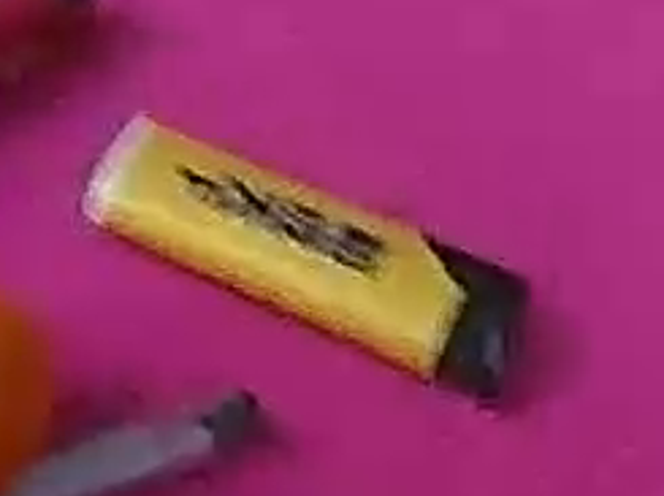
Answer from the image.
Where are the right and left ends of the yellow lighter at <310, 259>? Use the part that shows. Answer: <520, 358> and <98, 159>
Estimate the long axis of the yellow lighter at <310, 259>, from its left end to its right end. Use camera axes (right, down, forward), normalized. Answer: [0.90, 0.42, -0.11]
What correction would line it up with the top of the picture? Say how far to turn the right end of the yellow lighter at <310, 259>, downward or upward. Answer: turn it 25 deg up
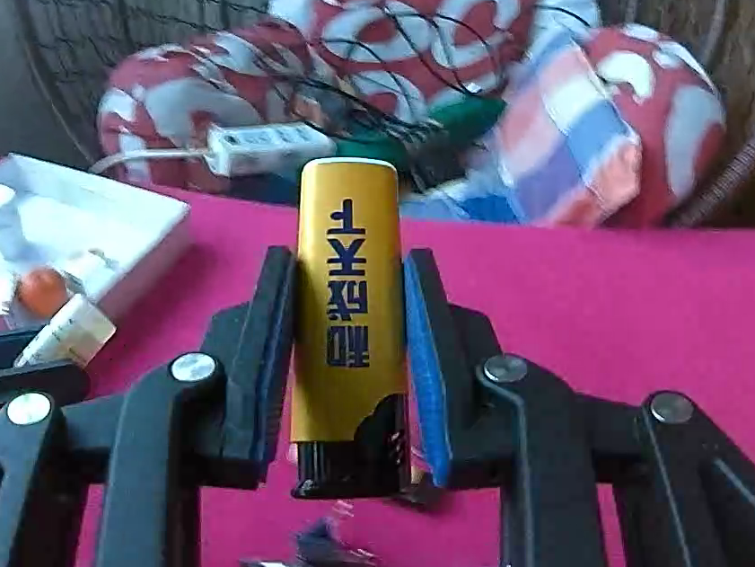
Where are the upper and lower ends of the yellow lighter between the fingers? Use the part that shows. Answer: <350, 158> and <347, 498>
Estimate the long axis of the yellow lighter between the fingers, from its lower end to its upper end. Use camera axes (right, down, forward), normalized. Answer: [-0.02, -0.95, 0.32]
